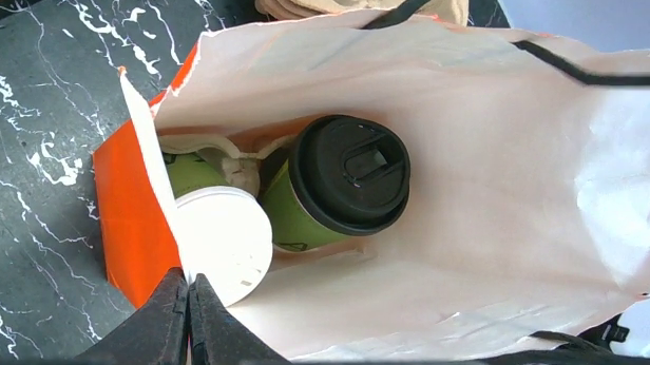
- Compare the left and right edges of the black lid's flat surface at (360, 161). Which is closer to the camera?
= Left
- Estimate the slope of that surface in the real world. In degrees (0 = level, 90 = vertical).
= 8°
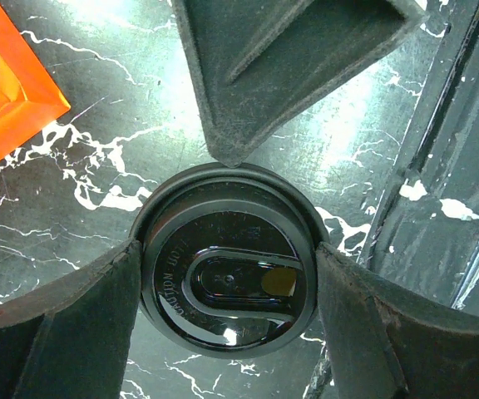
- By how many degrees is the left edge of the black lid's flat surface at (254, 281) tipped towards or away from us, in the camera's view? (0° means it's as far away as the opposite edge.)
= Towards by 4°
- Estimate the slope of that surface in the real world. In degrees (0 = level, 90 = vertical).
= 3°
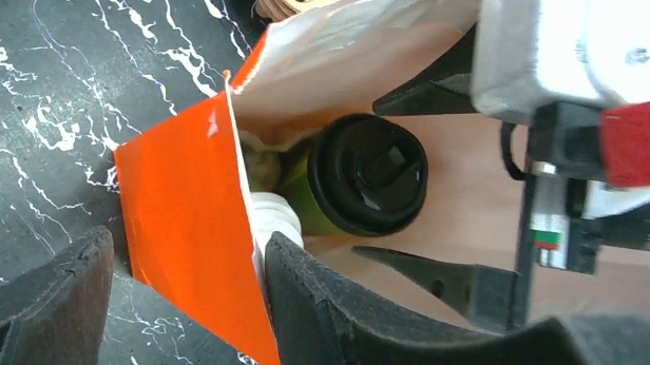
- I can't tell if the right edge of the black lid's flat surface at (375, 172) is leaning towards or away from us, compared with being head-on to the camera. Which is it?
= Away
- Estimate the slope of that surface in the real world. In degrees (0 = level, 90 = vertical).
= 20°
